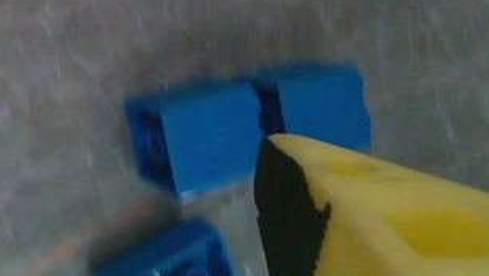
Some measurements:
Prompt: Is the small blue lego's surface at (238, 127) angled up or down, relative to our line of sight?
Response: down

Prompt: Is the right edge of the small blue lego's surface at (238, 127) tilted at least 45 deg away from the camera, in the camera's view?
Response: no

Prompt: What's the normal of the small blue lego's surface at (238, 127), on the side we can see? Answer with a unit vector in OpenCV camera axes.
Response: x=0.57, y=0.16, z=-0.81

